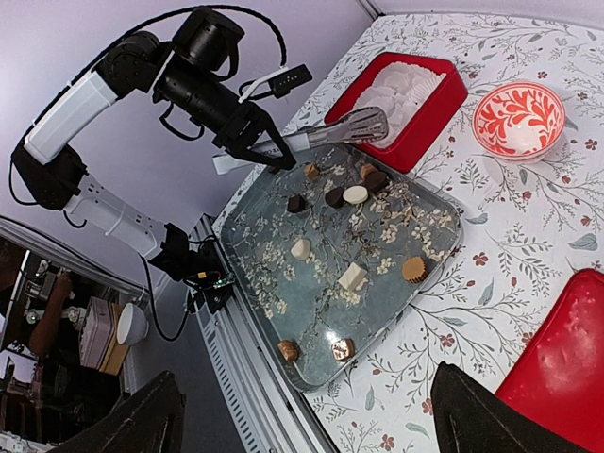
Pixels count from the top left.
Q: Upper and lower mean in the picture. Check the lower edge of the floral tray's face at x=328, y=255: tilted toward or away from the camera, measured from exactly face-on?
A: Toward
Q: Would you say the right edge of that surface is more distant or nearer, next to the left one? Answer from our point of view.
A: Nearer
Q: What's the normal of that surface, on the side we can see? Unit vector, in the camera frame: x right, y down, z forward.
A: [-0.65, -0.42, -0.63]
